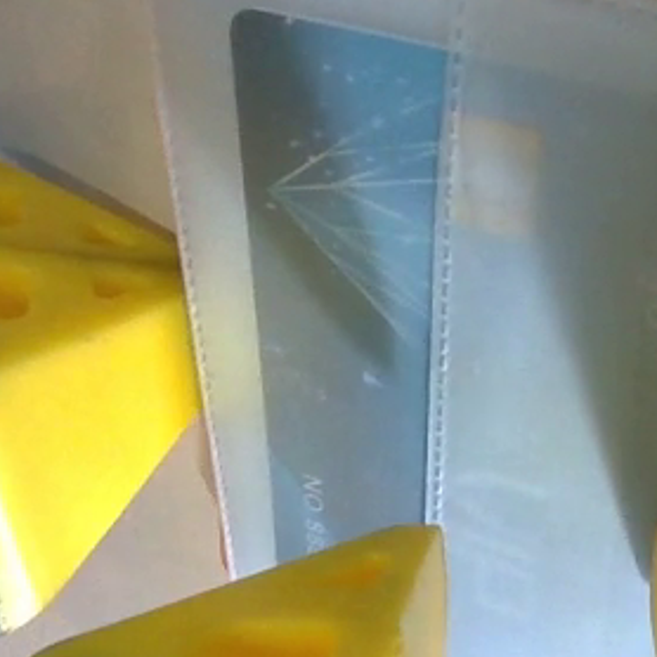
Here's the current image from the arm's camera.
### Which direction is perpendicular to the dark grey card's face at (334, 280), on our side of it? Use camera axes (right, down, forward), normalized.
(-0.59, 0.45, -0.67)

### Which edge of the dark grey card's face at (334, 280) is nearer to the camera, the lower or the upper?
upper

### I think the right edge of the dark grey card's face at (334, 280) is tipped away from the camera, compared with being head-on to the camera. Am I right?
no

